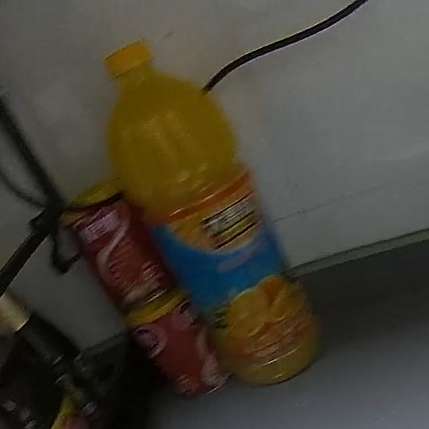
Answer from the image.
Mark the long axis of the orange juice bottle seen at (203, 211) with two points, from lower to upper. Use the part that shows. (285, 379) and (127, 45)
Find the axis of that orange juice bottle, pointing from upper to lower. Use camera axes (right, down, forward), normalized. [0.42, 0.88, 0.23]
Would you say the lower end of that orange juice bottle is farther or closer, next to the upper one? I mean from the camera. farther
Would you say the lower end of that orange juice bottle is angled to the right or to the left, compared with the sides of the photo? to the right
